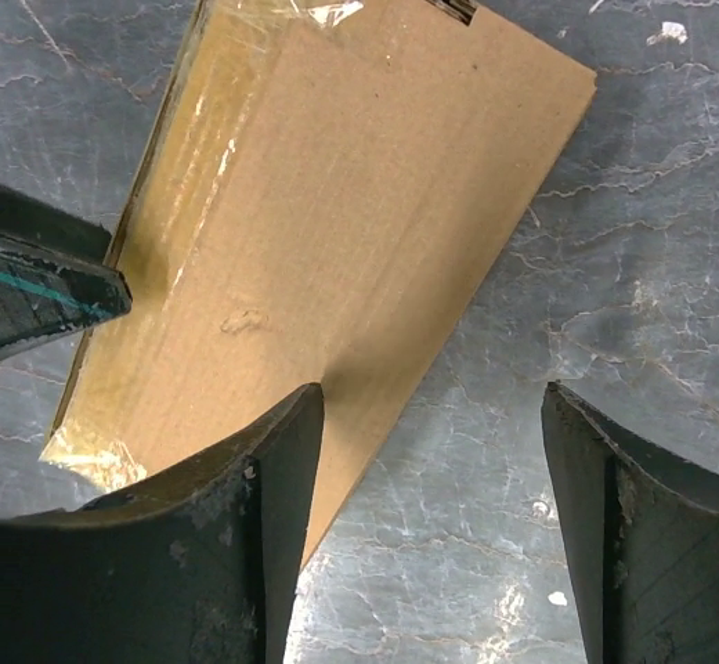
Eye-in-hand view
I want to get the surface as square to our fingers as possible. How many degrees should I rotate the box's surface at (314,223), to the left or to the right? turn it right by 13°
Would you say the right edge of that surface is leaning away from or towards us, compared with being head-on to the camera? towards
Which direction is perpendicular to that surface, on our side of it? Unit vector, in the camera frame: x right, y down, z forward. [-0.32, 0.27, -0.91]
